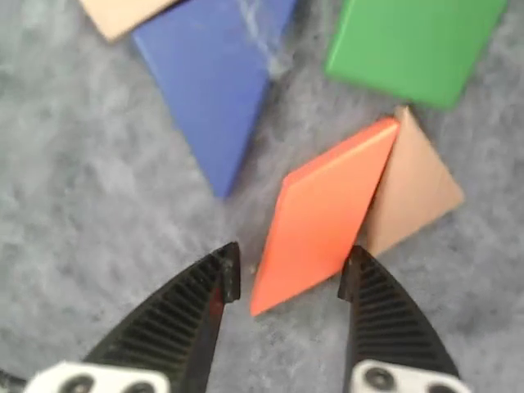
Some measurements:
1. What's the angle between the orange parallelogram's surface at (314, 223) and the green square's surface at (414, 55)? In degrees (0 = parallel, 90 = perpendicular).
1 degree.
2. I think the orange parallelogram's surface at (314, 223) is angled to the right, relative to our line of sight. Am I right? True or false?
True.
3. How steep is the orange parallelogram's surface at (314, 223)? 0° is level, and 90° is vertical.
2 degrees.
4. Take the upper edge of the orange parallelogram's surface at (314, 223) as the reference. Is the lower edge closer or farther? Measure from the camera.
Farther.
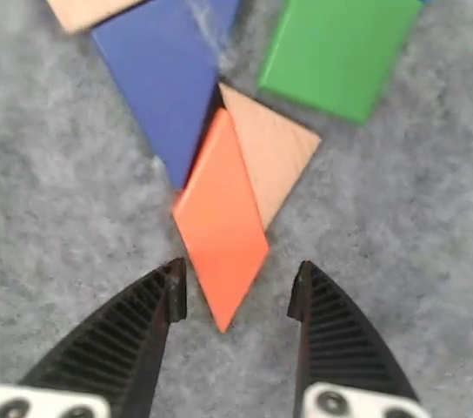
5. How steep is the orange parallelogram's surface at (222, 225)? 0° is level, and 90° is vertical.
1 degree.
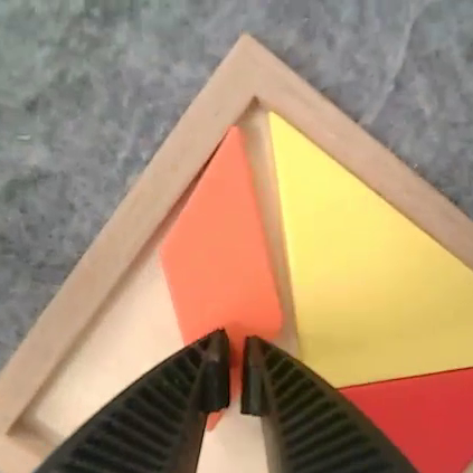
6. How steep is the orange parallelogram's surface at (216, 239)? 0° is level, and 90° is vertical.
8 degrees.
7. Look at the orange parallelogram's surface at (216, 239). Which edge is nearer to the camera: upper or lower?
The upper edge.
